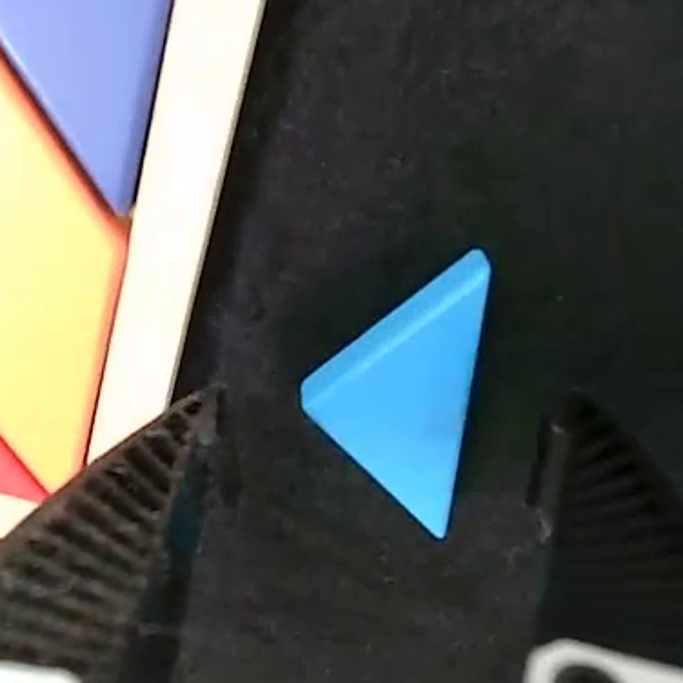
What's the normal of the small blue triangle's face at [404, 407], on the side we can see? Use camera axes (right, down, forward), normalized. x=0.05, y=0.42, z=-0.90
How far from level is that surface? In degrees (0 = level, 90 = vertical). 2 deg
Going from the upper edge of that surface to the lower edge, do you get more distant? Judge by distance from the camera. Yes
